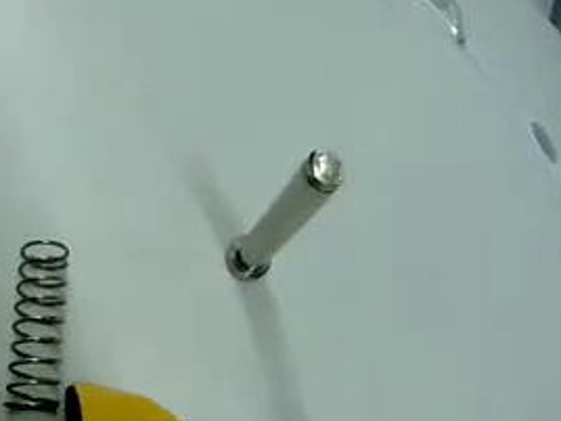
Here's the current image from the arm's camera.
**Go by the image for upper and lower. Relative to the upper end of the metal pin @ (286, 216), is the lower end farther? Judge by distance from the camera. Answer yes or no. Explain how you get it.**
Ends: lower (232, 273); upper (336, 156)
Axis, upper to lower (right, down, forward): [-0.43, 0.48, 0.76]
Result: Yes.

